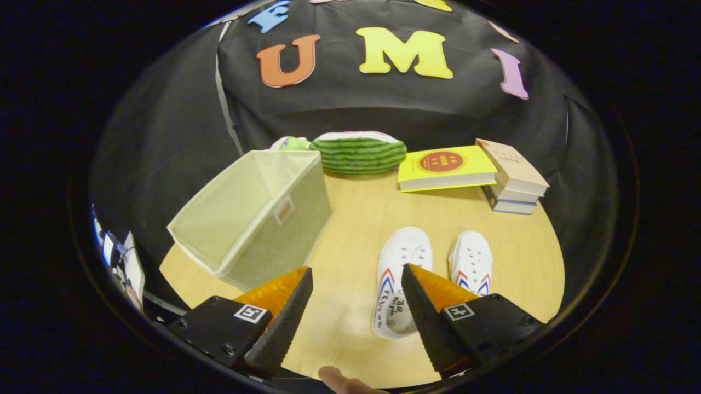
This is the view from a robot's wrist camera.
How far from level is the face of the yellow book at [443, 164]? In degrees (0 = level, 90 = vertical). 19°
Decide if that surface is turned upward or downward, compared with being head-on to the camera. up
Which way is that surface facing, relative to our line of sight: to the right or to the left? left
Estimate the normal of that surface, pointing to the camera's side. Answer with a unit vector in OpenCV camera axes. [-0.39, -0.73, -0.56]
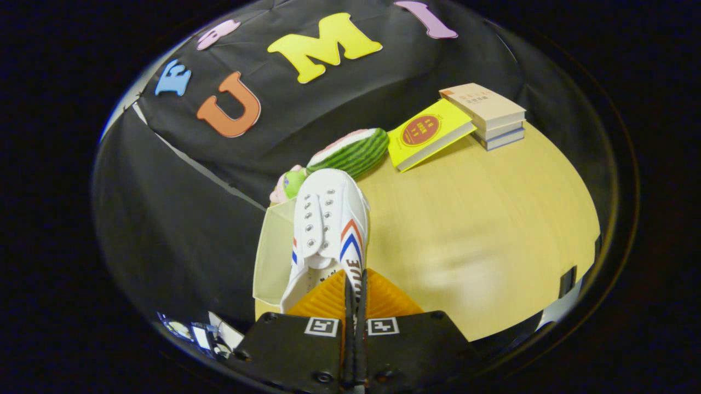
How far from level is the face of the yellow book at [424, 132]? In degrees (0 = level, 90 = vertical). 20°
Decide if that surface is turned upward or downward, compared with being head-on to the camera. up
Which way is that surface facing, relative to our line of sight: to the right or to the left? left
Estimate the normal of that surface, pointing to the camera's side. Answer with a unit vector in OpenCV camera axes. [-0.75, -0.36, -0.56]
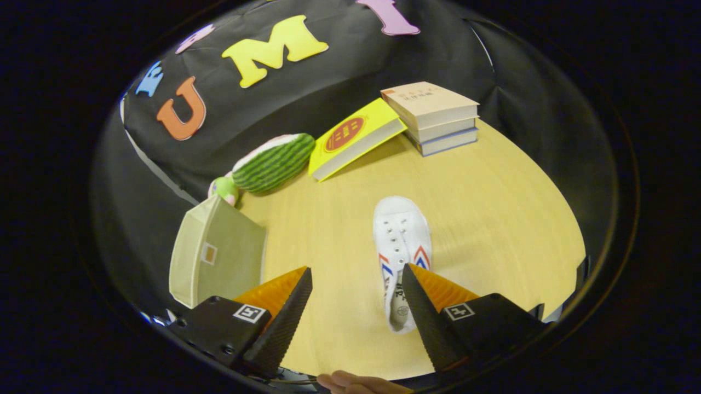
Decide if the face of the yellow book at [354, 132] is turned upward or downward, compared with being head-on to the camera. up
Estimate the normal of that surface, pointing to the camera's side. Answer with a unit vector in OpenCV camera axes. [-0.63, -0.43, -0.64]
